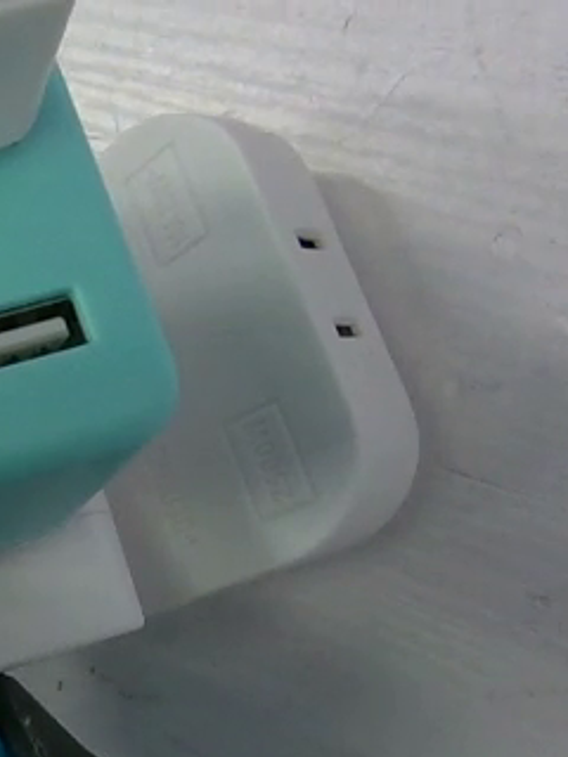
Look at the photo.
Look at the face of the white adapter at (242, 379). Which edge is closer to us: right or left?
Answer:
right
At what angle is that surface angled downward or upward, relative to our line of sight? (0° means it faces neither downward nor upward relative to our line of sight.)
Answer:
1° down
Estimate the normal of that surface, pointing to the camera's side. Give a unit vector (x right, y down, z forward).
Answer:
[-0.39, 0.02, -0.92]
